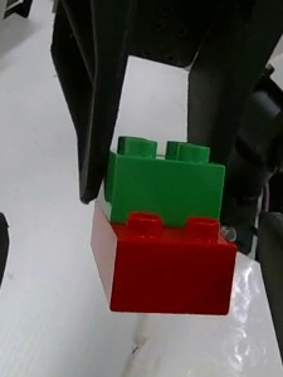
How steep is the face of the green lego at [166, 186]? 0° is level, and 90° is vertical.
48 degrees

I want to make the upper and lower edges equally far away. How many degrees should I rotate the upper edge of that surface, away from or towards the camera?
turn it away from the camera by 5 degrees

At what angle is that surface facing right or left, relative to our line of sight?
right by 14 degrees

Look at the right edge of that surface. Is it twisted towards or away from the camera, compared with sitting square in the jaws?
away from the camera

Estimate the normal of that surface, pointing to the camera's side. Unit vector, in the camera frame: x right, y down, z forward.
[0.19, 0.10, -0.98]

